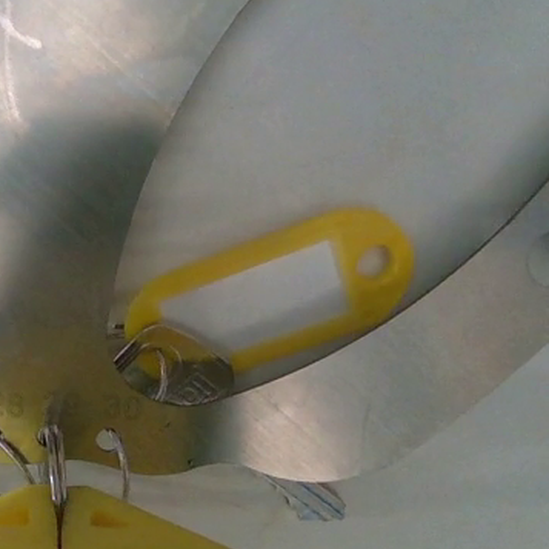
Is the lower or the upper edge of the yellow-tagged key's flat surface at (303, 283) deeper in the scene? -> Lower.
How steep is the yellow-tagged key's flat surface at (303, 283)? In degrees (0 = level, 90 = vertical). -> 1°.
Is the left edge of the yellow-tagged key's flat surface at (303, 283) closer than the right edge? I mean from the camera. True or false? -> True.
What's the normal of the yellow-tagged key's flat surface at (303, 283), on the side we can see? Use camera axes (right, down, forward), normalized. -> (0.25, 0.18, -0.95)
